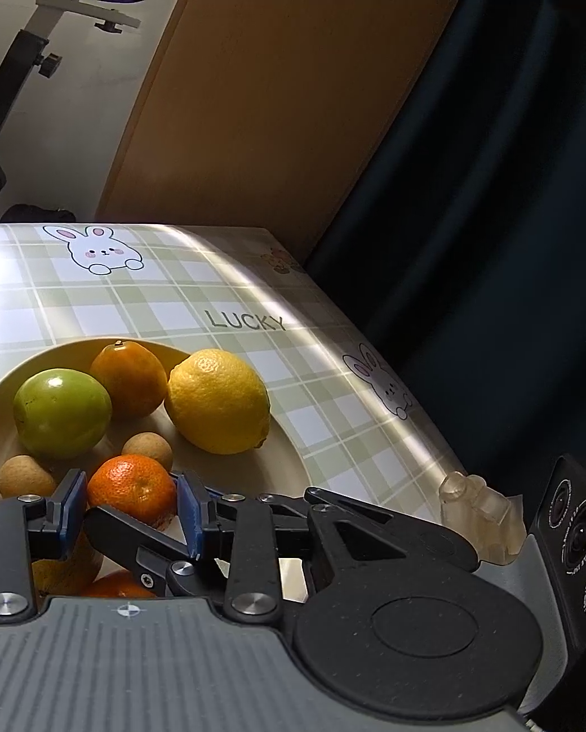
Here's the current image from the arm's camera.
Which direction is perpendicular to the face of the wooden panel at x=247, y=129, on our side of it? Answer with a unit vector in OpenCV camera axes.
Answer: x=0.19, y=0.73, z=-0.66
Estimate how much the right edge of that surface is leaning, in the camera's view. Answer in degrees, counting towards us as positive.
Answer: -10
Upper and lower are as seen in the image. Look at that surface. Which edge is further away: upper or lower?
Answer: Lower.
